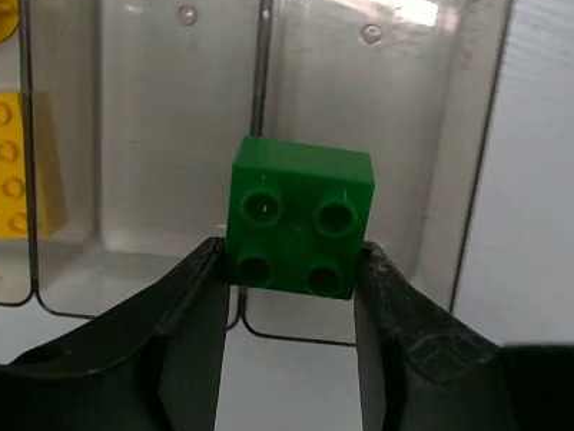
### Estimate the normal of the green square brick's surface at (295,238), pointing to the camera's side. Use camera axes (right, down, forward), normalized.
x=-0.07, y=0.37, z=-0.92

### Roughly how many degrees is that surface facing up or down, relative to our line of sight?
down by 24 degrees

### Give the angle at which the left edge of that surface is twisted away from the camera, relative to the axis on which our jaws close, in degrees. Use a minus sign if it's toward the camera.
1

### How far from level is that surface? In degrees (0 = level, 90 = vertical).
3 degrees

